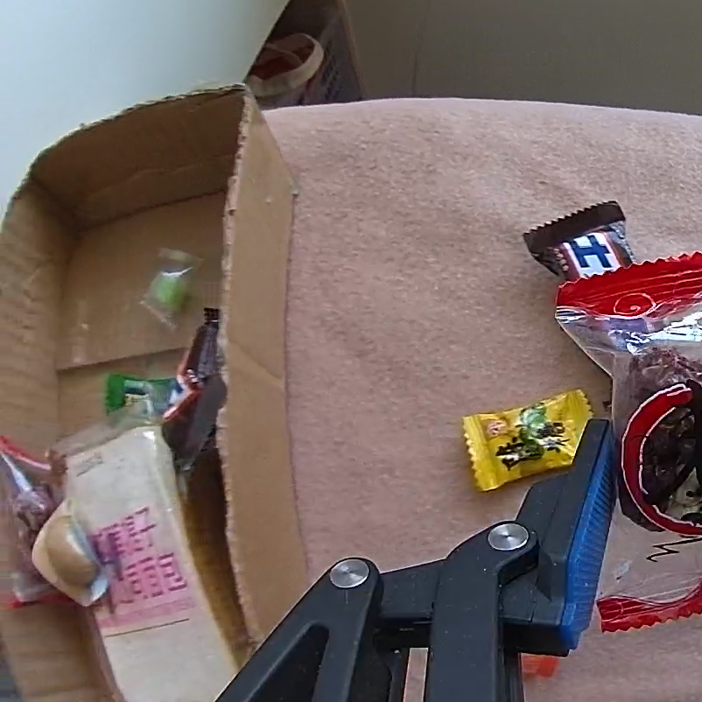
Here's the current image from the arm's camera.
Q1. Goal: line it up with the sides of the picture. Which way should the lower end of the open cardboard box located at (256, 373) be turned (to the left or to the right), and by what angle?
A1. Turn it left by 3 deg

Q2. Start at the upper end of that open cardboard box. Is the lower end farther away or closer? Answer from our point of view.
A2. Closer

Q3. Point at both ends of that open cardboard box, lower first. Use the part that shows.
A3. (305, 638) and (276, 105)

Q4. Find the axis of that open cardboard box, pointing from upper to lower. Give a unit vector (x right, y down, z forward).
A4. x=0.06, y=0.98, z=-0.21

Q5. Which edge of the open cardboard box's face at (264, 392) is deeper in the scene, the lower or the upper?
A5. Upper

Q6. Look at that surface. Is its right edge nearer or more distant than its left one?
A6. More distant

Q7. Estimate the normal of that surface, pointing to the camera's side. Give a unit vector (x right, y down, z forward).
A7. x=0.98, y=-0.10, z=-0.18

